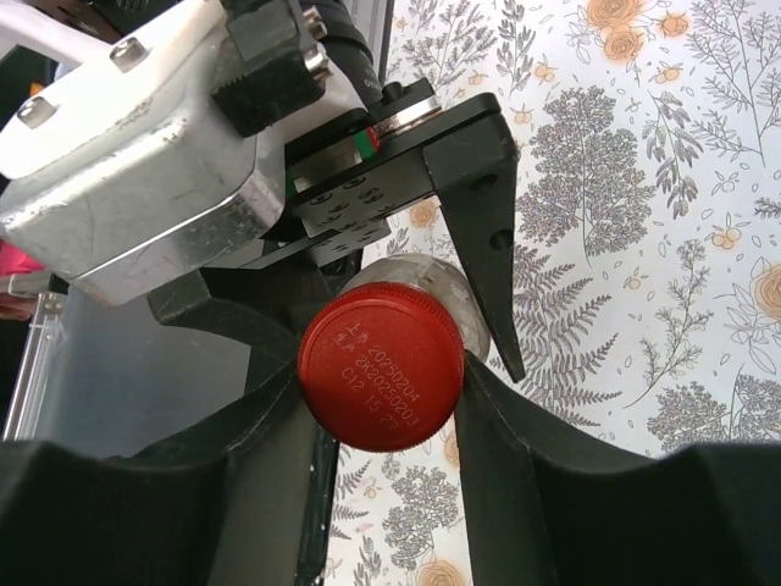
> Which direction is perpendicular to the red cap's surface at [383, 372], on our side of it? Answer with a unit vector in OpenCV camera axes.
[-0.12, 0.16, -0.98]
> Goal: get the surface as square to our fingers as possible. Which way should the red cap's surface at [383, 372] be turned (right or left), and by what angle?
Turn it 8° right.
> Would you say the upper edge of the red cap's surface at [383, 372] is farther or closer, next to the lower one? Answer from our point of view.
Closer.
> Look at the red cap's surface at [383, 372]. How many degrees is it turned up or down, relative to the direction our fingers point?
40° up.
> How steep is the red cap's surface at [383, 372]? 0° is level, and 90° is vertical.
31°.
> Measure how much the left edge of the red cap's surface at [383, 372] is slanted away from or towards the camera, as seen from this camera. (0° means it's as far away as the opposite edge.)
8° away.
